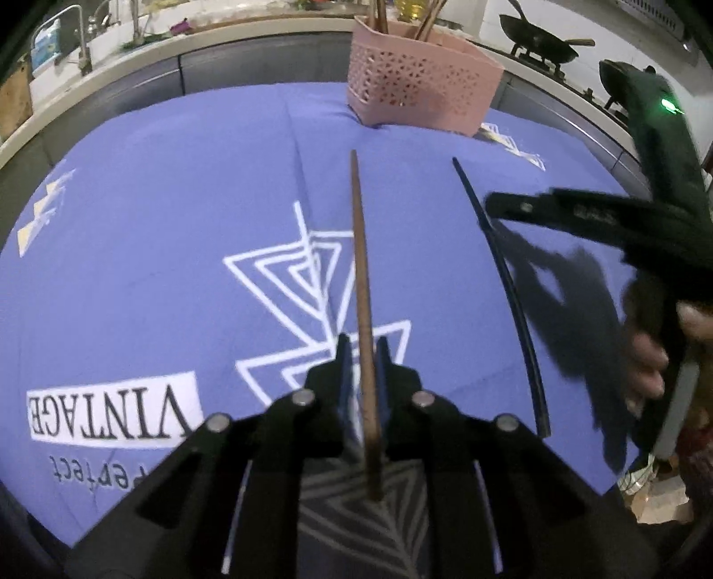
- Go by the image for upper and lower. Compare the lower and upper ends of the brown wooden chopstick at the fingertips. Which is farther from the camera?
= upper
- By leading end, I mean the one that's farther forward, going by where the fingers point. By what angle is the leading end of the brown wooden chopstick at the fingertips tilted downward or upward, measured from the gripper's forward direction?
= 40 deg up
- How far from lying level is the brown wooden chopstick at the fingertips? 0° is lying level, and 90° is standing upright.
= 3 deg
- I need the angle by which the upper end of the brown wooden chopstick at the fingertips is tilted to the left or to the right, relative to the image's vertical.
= 3 deg left
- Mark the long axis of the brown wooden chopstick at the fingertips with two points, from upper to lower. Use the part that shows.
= (354, 149) and (375, 501)
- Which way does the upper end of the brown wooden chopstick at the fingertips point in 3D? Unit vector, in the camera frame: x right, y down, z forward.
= x=-0.04, y=-0.83, z=0.55
